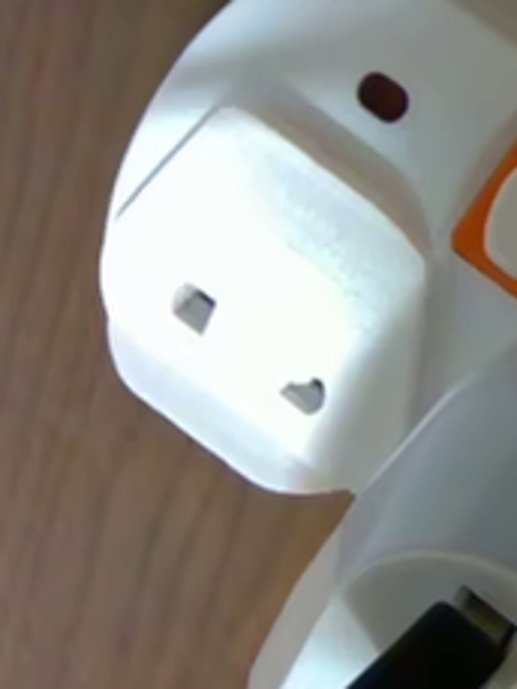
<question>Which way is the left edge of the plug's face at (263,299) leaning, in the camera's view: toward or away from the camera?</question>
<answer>away</answer>
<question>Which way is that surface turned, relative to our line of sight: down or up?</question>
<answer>down</answer>
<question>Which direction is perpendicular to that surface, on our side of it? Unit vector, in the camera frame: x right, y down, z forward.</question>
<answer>x=-0.69, y=0.29, z=-0.67</answer>
